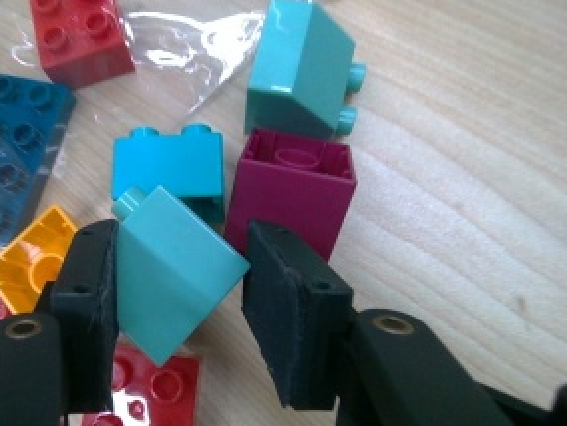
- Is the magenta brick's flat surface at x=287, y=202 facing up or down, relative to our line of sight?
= down
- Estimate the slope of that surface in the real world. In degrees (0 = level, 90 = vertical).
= 36 degrees
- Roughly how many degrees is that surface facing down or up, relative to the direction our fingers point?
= 6 degrees down
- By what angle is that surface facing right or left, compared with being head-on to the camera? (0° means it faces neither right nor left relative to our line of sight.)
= 0 degrees
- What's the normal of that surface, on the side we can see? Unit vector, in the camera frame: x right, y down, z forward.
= (-0.01, 0.35, -0.94)
